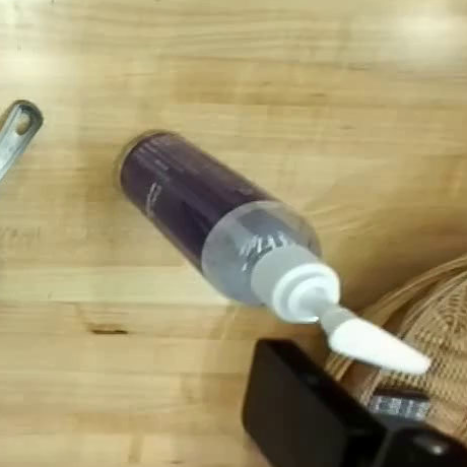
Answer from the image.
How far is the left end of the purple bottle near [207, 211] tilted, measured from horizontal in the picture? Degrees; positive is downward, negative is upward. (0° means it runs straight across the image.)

-39

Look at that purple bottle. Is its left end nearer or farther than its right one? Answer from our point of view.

Farther.

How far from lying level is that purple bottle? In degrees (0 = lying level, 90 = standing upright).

86°.

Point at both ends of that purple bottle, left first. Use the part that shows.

[128, 146] and [291, 279]

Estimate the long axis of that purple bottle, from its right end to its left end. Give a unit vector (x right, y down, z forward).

(-0.45, -0.40, 0.80)

